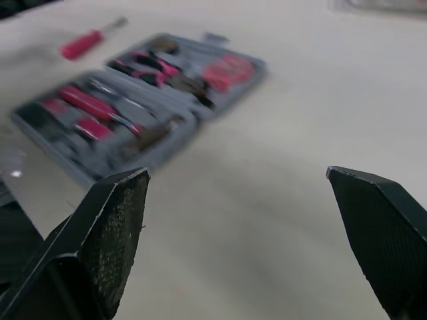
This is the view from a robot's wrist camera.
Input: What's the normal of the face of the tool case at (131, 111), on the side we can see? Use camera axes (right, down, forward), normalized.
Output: [-0.12, -0.64, -0.76]
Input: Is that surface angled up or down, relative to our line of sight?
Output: Up
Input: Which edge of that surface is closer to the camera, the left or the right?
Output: Right
